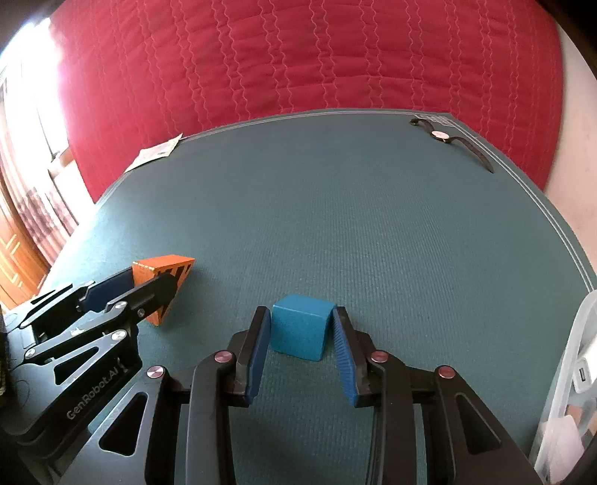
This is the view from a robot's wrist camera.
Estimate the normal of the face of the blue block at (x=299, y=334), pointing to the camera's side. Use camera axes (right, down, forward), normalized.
x=-0.31, y=0.05, z=-0.95
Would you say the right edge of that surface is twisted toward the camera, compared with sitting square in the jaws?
Yep.
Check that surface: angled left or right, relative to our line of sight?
Left.
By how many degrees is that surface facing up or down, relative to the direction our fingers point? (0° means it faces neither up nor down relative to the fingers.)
Up by 9°.
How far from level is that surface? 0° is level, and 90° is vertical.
46°.
